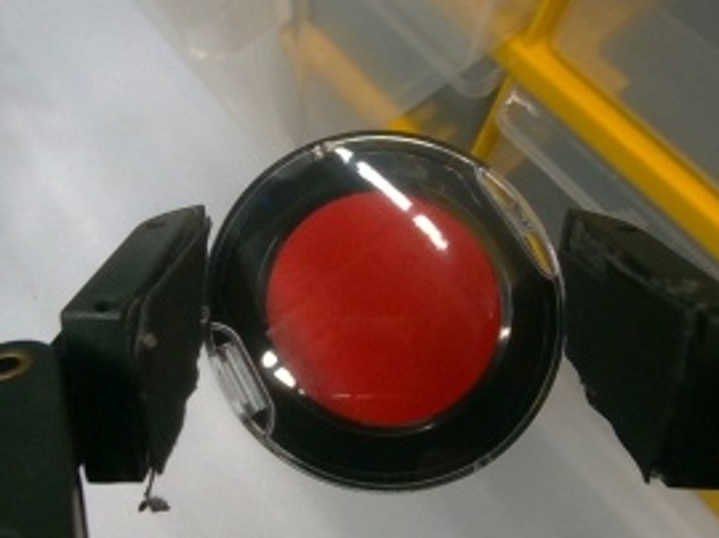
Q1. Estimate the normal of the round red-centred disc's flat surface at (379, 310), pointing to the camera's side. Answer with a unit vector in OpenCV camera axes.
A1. (0.03, -0.24, -0.97)

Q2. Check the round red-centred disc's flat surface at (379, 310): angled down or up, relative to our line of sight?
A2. up

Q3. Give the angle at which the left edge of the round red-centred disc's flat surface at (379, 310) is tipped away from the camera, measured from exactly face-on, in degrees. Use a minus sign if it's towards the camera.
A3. -3

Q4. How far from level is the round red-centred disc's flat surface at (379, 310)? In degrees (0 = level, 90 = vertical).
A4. 5 deg

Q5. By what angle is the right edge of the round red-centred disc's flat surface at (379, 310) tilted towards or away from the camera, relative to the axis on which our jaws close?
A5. towards the camera by 2 deg

